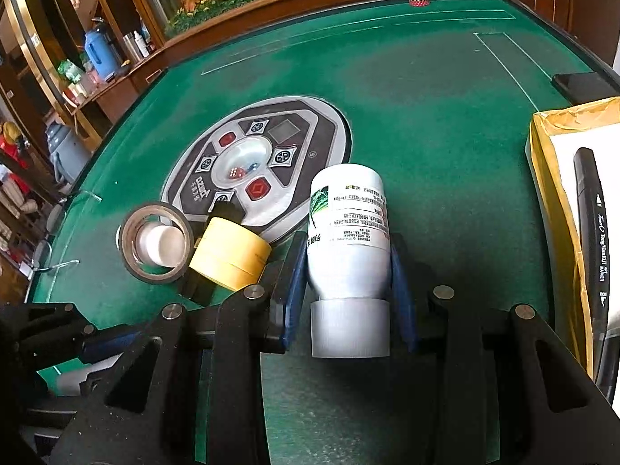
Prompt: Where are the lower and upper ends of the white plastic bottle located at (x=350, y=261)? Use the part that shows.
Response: (x=350, y=358) and (x=349, y=163)

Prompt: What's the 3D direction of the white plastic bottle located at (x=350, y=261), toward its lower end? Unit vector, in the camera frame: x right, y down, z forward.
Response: (-0.05, 0.96, -0.29)

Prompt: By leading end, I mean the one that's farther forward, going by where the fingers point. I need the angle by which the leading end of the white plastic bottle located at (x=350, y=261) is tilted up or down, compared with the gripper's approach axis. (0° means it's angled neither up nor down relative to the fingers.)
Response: up by 46°

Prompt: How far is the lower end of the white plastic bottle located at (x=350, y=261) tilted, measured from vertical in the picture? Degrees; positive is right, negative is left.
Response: 0

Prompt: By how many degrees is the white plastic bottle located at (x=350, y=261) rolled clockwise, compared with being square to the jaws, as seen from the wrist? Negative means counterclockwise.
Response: 0

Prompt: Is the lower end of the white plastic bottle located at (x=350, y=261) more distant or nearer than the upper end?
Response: nearer

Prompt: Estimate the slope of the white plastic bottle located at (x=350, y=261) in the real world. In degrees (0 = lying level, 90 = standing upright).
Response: 12°

